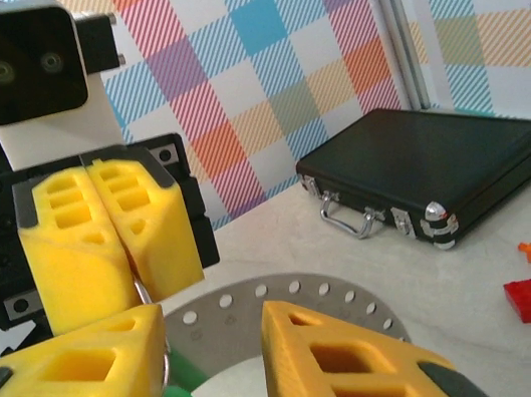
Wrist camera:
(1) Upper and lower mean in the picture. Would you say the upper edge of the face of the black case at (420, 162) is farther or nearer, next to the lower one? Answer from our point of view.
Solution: Farther
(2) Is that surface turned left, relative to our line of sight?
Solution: Yep
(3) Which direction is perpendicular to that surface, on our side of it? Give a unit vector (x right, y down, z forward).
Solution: [-0.39, -0.79, -0.47]
